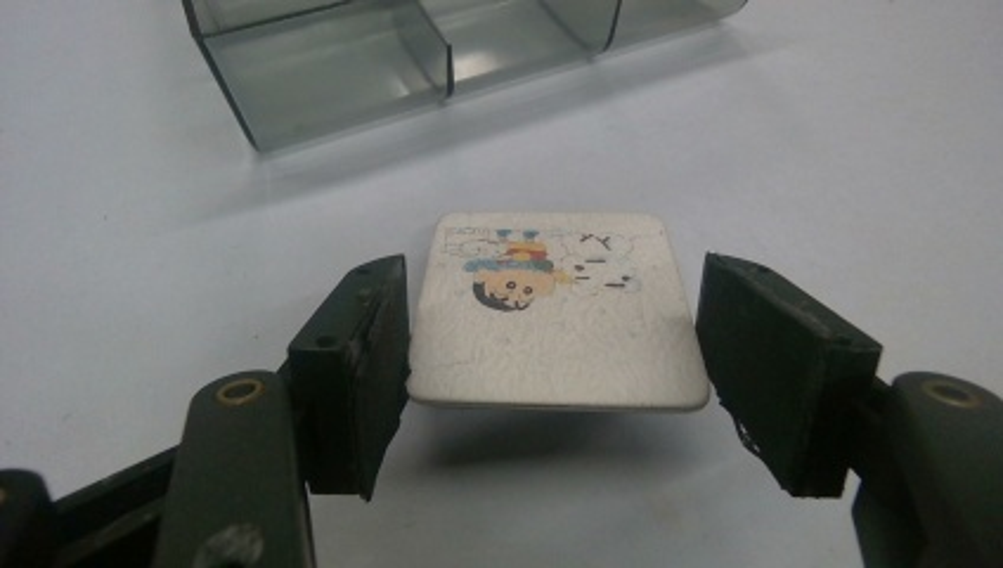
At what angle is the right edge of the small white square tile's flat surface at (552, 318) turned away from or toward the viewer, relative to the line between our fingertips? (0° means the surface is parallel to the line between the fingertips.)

0°

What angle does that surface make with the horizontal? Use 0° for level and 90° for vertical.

10°

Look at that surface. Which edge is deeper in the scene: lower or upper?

the upper edge

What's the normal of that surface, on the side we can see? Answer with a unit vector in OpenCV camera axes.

[0.01, -0.68, -0.74]

